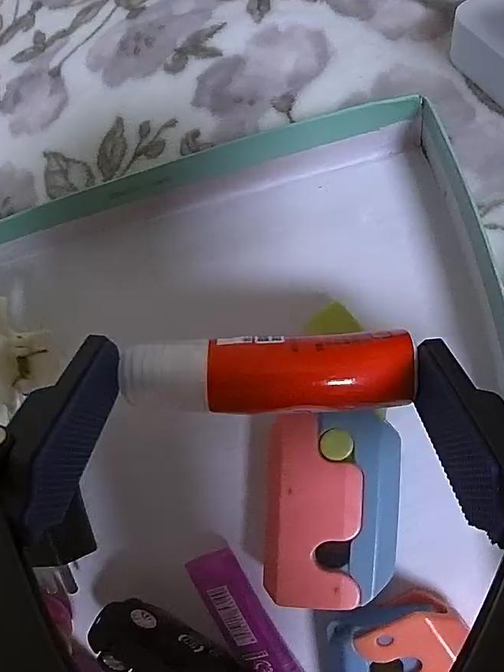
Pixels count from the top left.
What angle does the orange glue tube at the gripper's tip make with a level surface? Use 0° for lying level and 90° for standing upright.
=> 10°
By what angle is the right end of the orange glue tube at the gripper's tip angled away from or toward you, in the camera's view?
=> toward by 5°
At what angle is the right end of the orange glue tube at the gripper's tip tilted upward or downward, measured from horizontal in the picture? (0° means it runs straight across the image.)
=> up by 2°
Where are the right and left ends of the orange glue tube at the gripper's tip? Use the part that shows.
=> (415, 365) and (119, 375)
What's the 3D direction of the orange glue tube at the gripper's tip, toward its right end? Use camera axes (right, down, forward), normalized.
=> x=0.99, y=-0.04, z=-0.11
